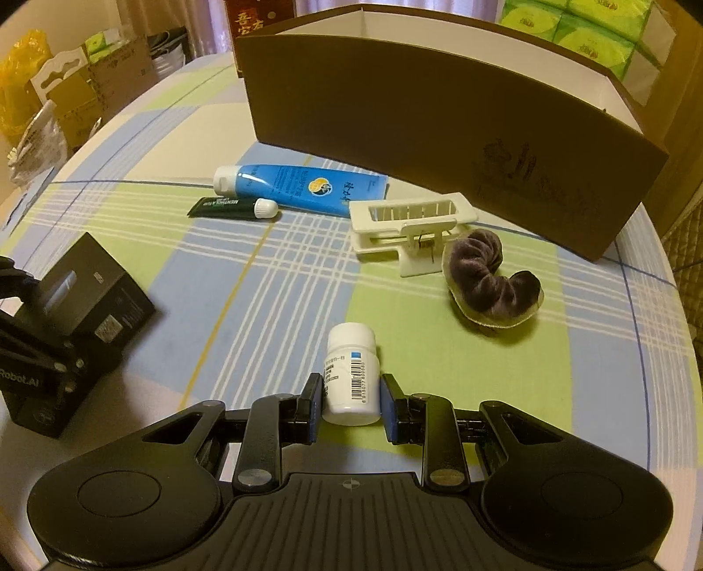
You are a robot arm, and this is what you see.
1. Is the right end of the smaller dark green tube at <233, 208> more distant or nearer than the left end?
Nearer.
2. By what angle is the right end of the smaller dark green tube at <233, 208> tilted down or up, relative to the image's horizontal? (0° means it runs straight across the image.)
2° down.
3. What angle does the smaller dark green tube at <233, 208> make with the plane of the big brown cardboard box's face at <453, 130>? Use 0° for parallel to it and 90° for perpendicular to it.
14°.
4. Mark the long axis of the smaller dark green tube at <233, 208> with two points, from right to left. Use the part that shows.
<279, 211> and <188, 207>
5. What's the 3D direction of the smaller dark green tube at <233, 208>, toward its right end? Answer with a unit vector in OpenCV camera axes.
x=0.97, y=0.15, z=-0.20
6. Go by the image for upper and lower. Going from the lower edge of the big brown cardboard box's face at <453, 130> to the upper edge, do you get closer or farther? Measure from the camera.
Closer.
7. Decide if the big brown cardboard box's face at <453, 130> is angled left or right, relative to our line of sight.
Left.
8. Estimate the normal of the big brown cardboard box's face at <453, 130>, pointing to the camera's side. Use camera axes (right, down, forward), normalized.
x=-0.47, y=0.75, z=-0.47
